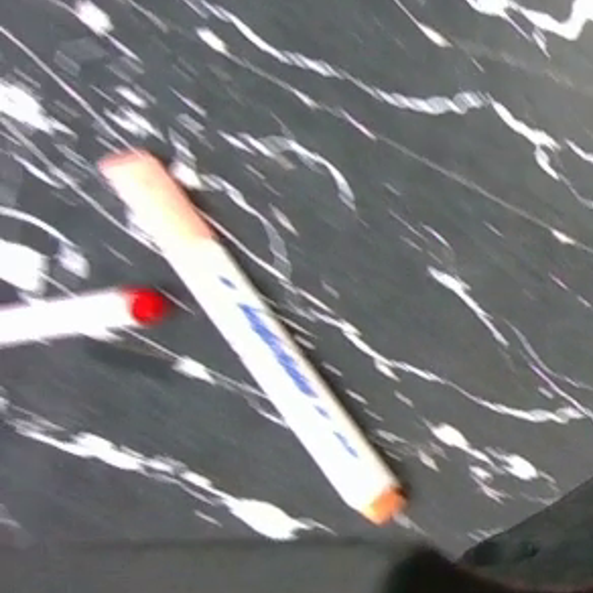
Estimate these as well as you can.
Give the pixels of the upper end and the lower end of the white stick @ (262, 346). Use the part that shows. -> (122, 153) and (388, 519)
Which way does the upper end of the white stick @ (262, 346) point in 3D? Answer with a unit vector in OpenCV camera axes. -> (-0.51, -0.83, 0.22)
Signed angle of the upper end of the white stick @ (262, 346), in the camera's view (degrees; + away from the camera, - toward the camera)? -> 12
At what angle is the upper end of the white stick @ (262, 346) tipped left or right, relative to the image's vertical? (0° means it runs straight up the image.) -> left by 36°
